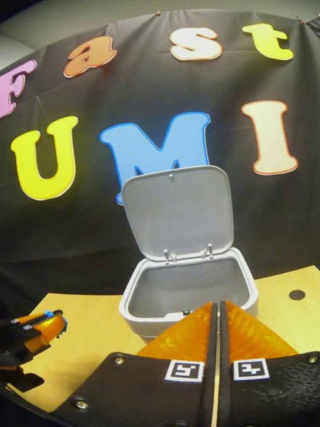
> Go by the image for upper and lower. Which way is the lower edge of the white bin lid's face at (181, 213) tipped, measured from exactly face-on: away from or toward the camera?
away from the camera
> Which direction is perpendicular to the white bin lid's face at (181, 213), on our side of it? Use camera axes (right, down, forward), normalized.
[-0.12, 0.36, -0.93]
